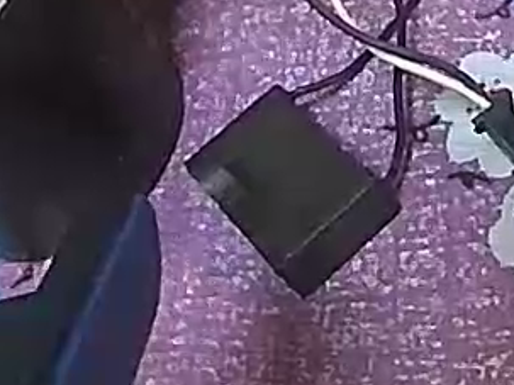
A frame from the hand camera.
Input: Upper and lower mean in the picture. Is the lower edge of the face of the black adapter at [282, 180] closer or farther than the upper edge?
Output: Closer
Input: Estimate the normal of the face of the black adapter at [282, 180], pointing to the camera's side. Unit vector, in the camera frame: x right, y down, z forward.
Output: [-0.45, -0.36, -0.82]
